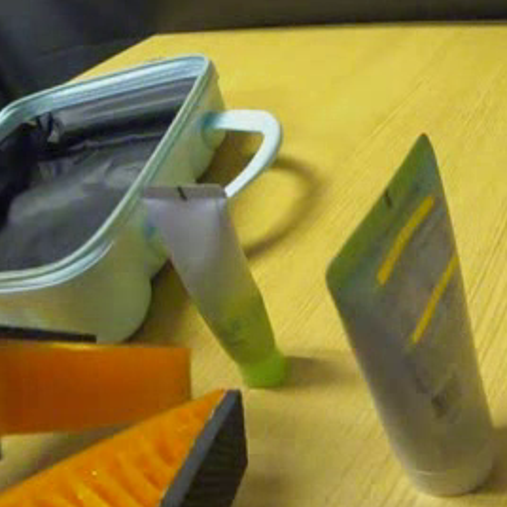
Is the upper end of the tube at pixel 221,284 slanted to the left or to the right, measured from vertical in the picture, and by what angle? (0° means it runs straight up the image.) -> 24 degrees to the left
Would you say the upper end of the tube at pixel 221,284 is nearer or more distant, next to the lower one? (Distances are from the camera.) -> nearer
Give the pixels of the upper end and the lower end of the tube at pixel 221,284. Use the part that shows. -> 178,178 and 270,388
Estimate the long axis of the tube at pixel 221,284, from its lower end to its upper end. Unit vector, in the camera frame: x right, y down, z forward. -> x=-0.25, y=-0.78, z=-0.58
